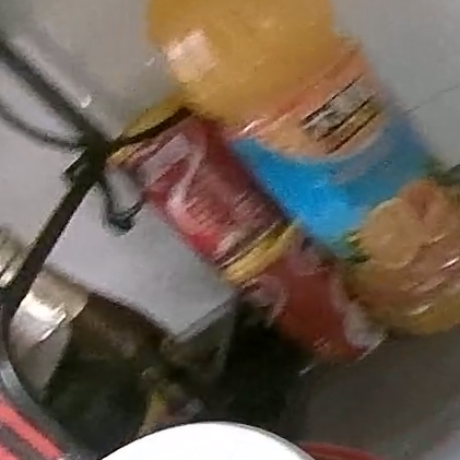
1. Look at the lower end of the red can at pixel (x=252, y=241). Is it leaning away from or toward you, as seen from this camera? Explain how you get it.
Ends: lower (x=362, y=358); upper (x=142, y=127)
Axis, upper to lower (right, down, forward): [0.68, 0.71, 0.17]
Result: away from me
